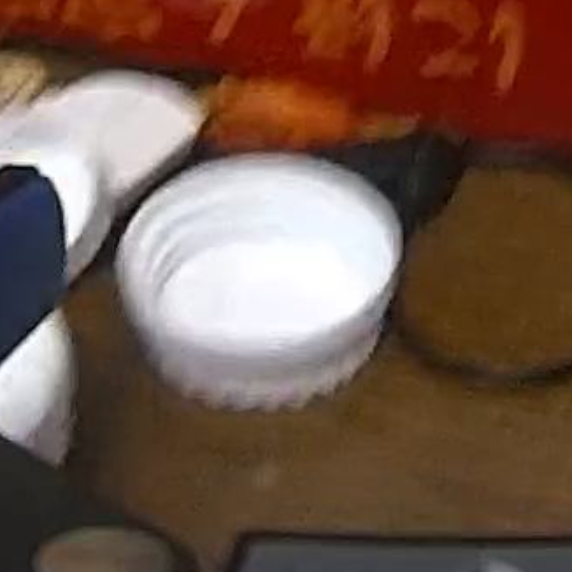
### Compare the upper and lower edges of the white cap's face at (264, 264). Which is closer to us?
lower

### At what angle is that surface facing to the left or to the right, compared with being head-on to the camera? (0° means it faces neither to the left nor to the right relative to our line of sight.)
left by 7°

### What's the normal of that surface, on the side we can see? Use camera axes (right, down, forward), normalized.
(-0.08, -0.61, -0.79)

